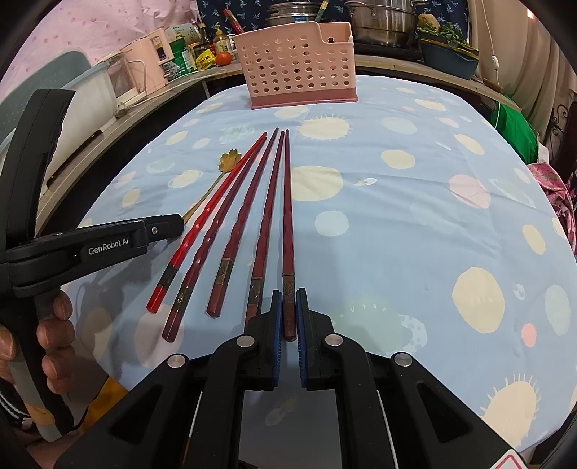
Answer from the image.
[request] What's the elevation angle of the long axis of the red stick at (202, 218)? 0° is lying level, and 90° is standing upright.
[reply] 0 deg
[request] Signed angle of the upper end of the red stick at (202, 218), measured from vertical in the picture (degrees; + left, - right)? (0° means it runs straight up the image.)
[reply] -33
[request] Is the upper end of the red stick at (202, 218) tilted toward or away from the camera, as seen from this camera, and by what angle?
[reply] 34 deg away
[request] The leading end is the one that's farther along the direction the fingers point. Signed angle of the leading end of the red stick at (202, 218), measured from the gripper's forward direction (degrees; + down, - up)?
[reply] -41
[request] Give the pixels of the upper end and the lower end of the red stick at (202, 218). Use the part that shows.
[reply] (266, 133) and (149, 311)
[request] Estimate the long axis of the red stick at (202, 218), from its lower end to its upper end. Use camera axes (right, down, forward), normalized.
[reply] (0.30, -0.77, 0.56)
